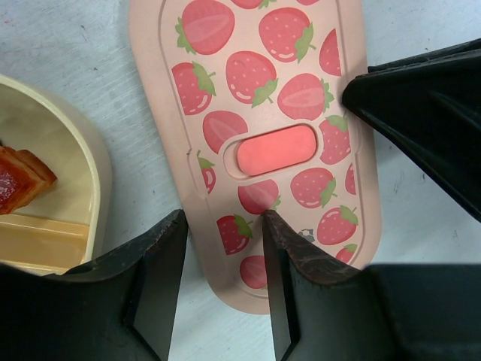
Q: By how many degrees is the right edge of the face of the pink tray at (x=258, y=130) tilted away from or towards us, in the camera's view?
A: 17 degrees away from us.
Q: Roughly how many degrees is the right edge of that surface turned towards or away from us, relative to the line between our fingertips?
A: 13 degrees away from us.
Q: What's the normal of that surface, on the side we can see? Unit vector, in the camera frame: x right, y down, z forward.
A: (0.23, 0.22, -0.95)
